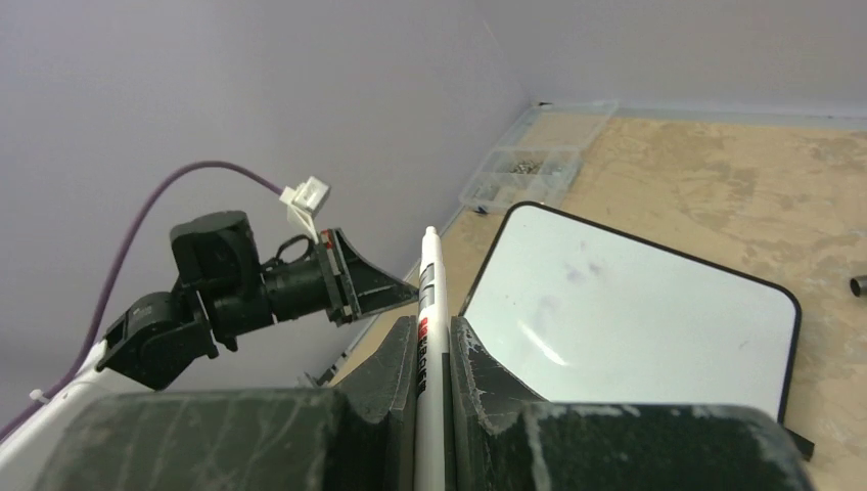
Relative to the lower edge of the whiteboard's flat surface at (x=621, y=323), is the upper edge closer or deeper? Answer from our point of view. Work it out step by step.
Normal (right, down, forward): x=-0.12, y=-0.43, z=-0.89
Result: Deeper
